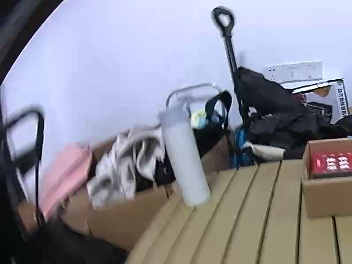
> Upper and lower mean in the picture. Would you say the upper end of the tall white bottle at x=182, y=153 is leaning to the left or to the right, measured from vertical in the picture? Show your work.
Ends: upper x=169, y=101; lower x=199, y=205
Result: left
